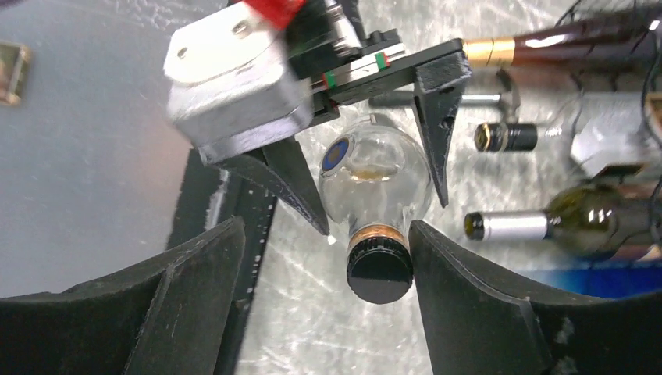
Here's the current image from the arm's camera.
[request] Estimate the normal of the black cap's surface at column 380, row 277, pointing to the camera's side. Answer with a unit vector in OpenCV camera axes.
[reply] [-0.15, 0.38, -0.91]
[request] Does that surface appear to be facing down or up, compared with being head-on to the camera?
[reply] Down
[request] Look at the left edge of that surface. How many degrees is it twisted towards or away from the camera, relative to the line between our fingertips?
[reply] Away from the camera by 7 deg
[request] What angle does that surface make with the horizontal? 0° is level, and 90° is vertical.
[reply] 27 deg
